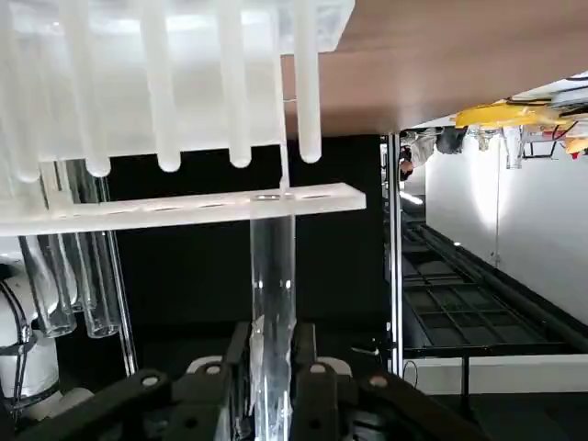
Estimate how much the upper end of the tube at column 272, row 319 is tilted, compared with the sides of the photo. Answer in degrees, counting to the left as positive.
-1
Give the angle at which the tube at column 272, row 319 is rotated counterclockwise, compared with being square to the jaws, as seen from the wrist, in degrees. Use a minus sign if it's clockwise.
-1
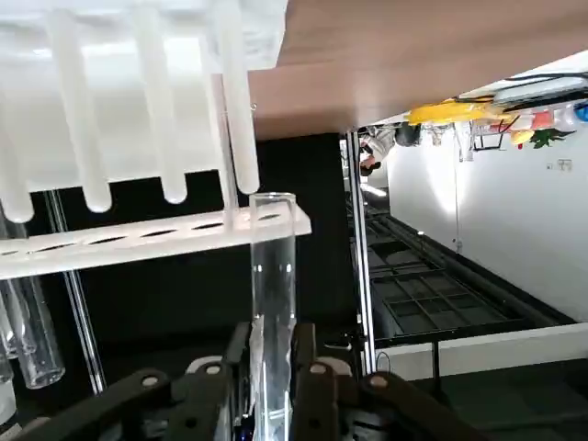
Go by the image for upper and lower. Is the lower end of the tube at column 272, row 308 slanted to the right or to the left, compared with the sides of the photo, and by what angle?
left by 1°
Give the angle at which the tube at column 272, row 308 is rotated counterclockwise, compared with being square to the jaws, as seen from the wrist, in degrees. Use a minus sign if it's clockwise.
-2
